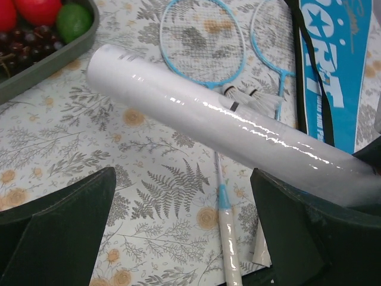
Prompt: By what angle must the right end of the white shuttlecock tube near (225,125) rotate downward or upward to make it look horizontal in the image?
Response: Turn it 26° up.

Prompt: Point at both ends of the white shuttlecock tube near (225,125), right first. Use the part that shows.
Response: (379,201) and (90,59)

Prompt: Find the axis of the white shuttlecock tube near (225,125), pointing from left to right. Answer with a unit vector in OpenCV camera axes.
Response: x=0.89, y=0.45, z=-0.07

